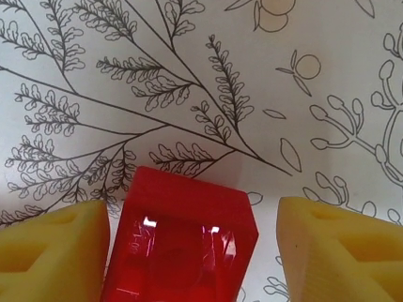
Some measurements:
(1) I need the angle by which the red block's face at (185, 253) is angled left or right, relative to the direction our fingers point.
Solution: left by 2 degrees
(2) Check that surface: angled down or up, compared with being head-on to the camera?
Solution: down
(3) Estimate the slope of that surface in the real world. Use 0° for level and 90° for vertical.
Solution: 9 degrees
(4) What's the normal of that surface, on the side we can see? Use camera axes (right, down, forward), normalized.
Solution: (0.01, 0.23, -0.97)
